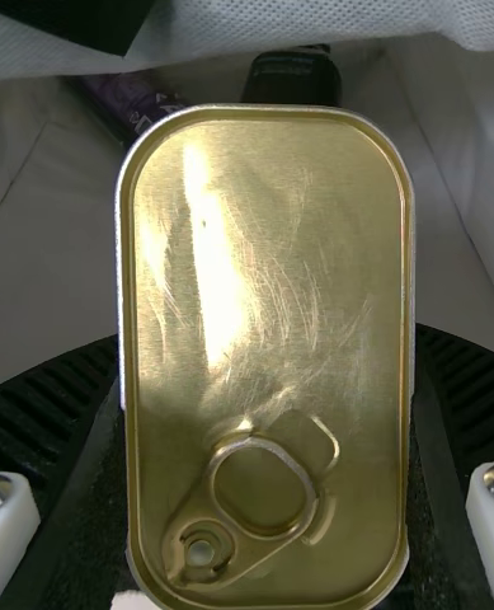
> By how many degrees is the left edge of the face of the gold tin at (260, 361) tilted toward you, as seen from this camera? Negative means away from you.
-3
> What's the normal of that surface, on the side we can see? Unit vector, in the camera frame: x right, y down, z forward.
(-0.08, 0.03, -1.00)
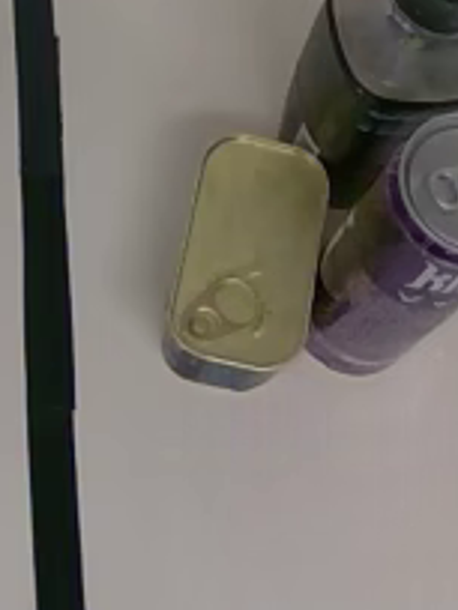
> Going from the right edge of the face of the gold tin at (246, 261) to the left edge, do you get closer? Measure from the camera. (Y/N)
Y
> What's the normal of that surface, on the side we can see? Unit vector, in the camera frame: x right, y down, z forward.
(0.14, -0.28, -0.95)
